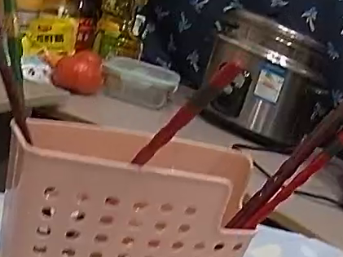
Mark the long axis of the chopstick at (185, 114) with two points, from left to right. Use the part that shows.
(134, 165) and (237, 64)
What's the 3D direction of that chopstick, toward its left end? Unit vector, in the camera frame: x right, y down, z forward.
x=-0.64, y=0.66, z=0.40
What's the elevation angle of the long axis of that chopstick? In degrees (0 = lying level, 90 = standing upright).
63 degrees
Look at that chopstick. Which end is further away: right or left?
the left end
